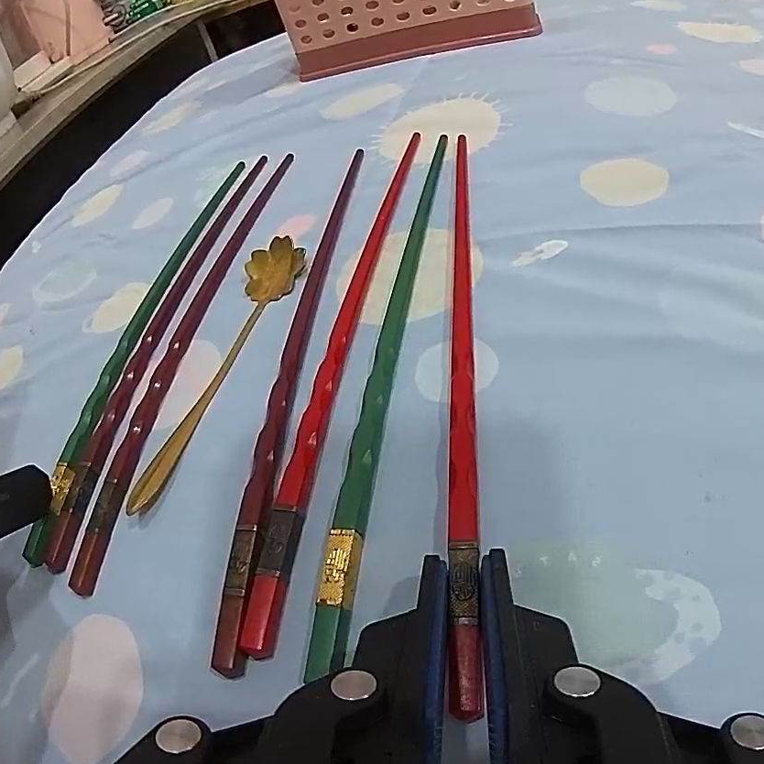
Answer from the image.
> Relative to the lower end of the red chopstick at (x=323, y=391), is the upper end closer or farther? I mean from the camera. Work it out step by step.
Ends: upper (x=418, y=133); lower (x=252, y=657)
Axis, lower to upper (right, down, forward): (0.19, -0.78, 0.60)
Result: Farther
